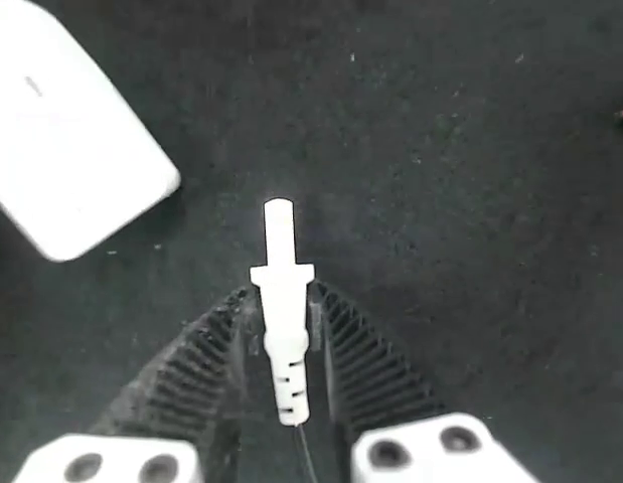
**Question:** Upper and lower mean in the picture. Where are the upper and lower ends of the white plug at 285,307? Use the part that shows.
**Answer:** 276,198 and 294,425

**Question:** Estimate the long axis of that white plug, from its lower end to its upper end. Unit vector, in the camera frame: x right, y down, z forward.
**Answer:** x=-0.06, y=-0.97, z=-0.24

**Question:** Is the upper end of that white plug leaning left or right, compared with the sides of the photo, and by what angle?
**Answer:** Left by 5°.

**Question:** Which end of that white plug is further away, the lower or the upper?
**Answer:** The lower end.

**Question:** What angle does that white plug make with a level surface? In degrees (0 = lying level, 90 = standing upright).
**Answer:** 2°.

